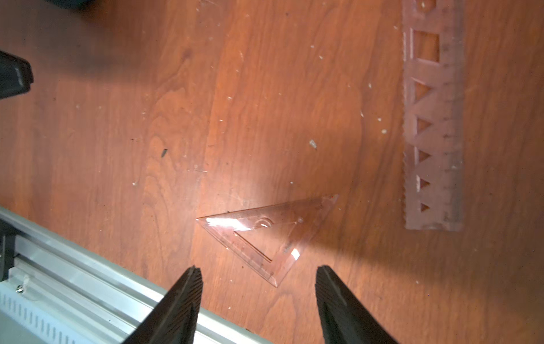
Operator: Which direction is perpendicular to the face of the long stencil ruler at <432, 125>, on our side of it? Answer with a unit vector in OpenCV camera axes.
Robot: [-0.19, 0.07, -0.98]
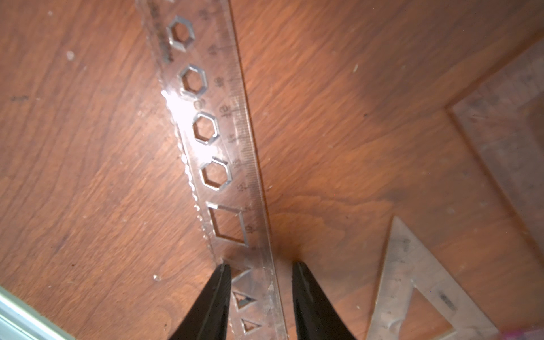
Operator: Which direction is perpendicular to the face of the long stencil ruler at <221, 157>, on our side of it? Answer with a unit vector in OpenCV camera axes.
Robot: [-0.03, 0.33, -0.94]
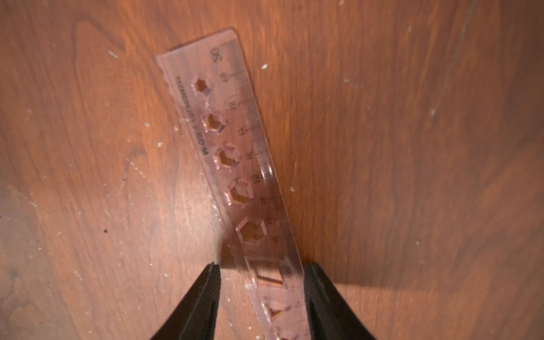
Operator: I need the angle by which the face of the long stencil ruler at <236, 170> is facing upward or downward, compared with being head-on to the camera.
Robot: downward by 19 degrees
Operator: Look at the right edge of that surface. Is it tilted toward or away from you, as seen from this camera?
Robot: toward me
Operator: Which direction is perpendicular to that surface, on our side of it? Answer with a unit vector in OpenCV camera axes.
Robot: [-0.08, 0.31, -0.95]
